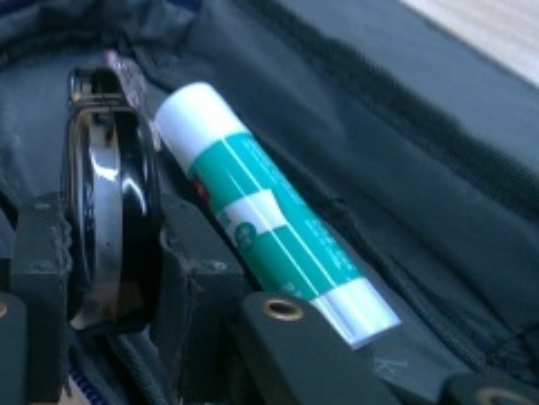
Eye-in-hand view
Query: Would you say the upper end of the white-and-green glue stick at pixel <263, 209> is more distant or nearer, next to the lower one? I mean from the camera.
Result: more distant
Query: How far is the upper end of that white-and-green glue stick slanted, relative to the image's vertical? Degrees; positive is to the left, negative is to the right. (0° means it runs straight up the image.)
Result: 38
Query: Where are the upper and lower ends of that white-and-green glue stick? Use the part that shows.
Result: <172, 94> and <366, 342>
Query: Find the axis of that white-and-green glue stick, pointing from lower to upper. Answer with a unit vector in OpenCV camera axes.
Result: (-0.56, -0.76, 0.33)
